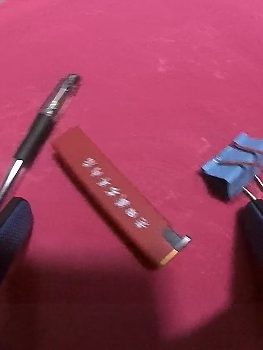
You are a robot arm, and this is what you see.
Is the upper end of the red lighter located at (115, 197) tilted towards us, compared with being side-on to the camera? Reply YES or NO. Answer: NO
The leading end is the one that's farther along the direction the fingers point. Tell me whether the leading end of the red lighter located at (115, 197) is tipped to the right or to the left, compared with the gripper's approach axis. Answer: To the left
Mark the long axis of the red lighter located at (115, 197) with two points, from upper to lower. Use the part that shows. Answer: (61, 133) and (173, 258)
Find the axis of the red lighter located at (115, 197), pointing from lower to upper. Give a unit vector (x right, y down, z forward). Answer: x=-0.65, y=-0.67, z=0.36
